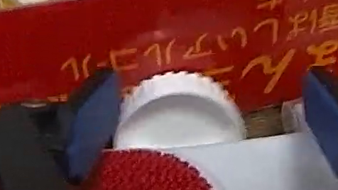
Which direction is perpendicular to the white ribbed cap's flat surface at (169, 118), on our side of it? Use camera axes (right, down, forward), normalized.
[0.00, 0.14, -0.99]
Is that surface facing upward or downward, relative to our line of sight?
Down.
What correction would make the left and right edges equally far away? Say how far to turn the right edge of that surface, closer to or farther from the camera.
0 degrees.
